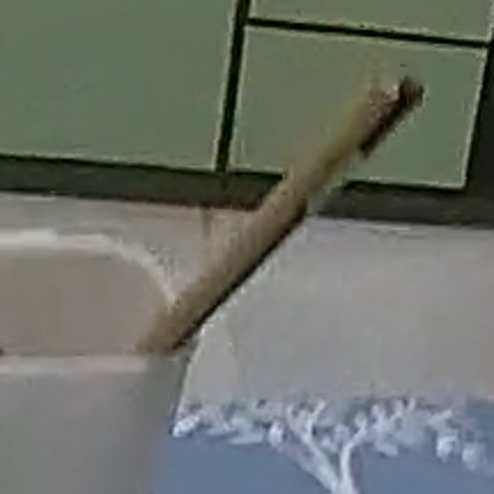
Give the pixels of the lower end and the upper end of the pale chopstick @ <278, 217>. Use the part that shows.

<144, 356> and <409, 76>

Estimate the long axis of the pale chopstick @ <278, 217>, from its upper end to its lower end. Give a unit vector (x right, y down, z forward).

[-0.61, 0.63, 0.48]

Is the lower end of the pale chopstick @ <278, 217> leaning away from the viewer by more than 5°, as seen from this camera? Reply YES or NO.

YES

